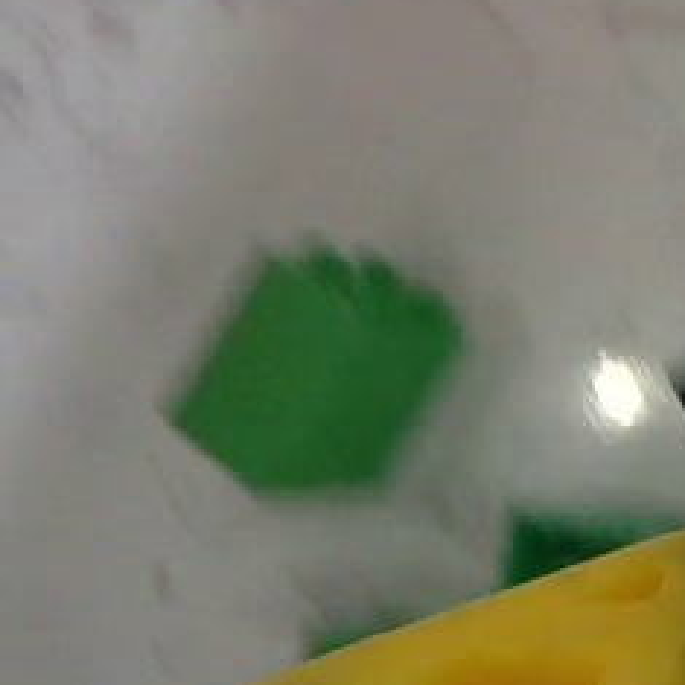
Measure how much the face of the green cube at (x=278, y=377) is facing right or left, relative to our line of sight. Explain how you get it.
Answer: Normal (right, down, forward): [-0.63, -0.08, -0.77]
Result: 41 degrees left
